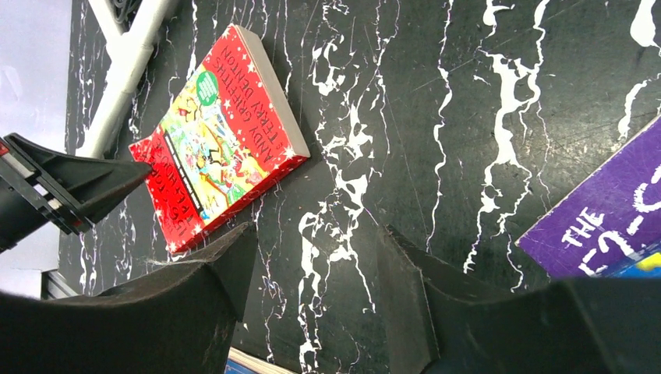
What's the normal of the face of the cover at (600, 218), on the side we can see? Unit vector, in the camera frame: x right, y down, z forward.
[-0.64, -0.01, -0.77]
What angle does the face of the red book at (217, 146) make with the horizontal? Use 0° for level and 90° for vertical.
2 degrees
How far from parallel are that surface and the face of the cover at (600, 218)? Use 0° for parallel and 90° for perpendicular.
5 degrees
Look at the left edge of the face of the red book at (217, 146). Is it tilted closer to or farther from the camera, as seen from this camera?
farther
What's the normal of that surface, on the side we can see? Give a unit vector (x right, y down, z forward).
[-0.57, 0.03, -0.82]
